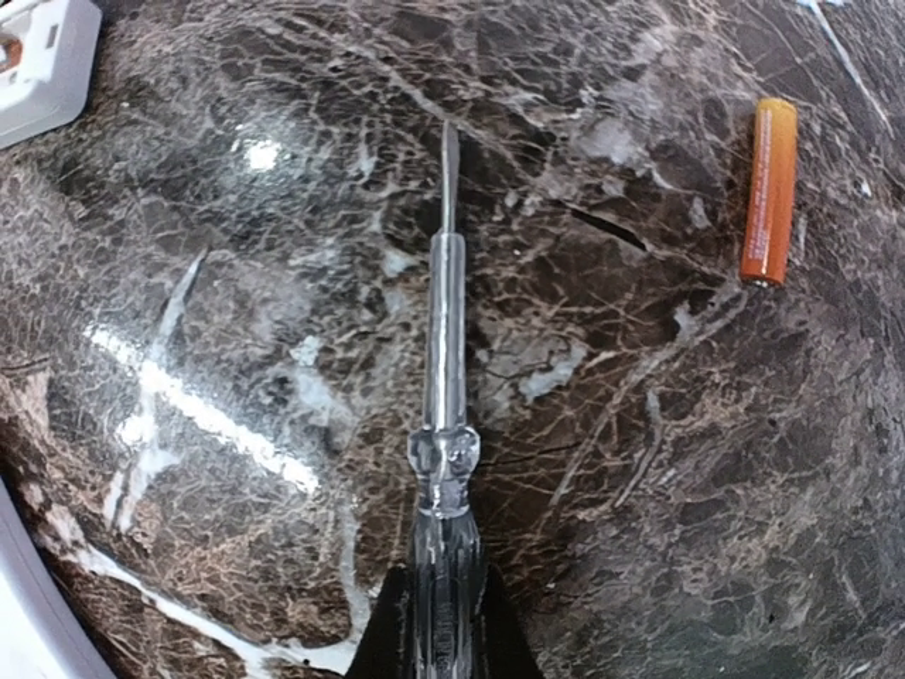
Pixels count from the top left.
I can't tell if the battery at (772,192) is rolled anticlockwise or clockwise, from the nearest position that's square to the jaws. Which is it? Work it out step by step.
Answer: Ends: upper (776,99); lower (762,285)
Axis, lower to upper (right, down, forward): x=0.22, y=-0.97, z=-0.04
Fingers: x=-0.02, y=-0.43, z=0.90
Result: Clockwise
